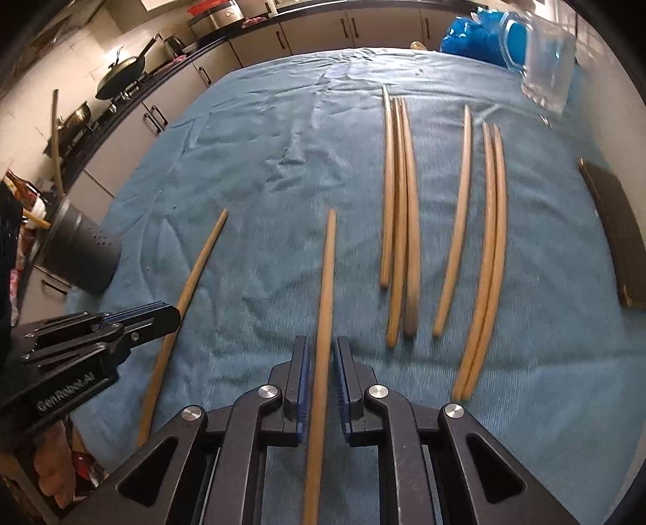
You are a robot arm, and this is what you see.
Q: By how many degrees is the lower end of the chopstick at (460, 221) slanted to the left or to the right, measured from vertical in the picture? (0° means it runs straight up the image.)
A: To the left by 8 degrees.
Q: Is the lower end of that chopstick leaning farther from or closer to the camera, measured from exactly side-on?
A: Closer to the camera.
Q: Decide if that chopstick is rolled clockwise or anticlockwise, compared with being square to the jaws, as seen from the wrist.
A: Clockwise.
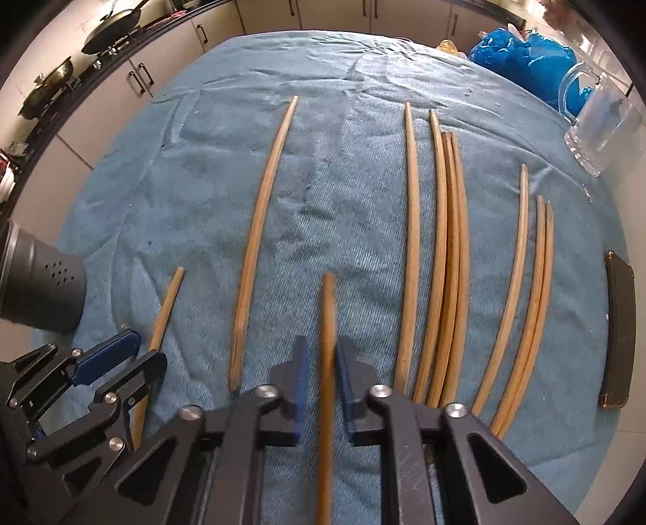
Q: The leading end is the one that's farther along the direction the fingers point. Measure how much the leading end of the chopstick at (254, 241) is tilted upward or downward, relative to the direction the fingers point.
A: Upward by 59 degrees.
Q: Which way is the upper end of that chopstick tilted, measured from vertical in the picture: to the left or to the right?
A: To the right.
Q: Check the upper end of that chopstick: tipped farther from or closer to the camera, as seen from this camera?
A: Farther from the camera.
